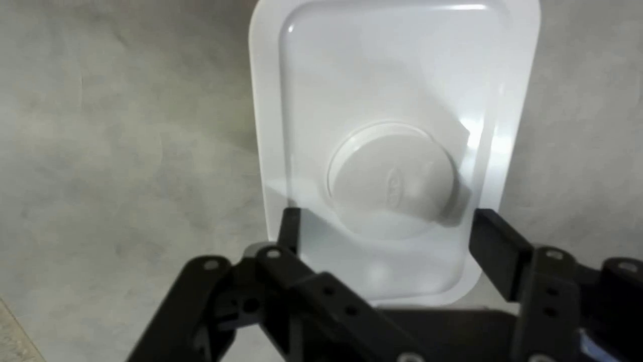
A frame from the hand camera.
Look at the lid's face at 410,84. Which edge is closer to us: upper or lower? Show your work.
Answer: Normal (right, down, forward): [0.05, 0.44, -0.90]
Result: Upper
